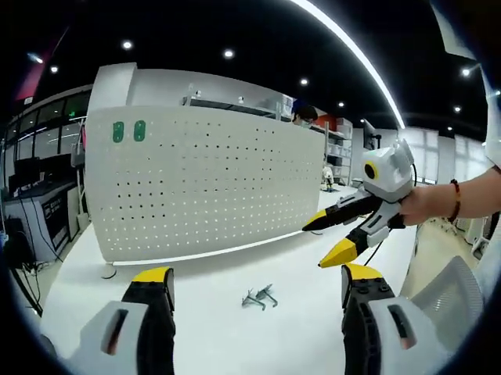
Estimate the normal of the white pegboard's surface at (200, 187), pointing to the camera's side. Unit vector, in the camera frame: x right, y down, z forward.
[0.49, 0.20, -0.85]
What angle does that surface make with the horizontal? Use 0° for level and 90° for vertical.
89 deg
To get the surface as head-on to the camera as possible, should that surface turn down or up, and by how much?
turn it up by 11 deg
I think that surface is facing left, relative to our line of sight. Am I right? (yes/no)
no
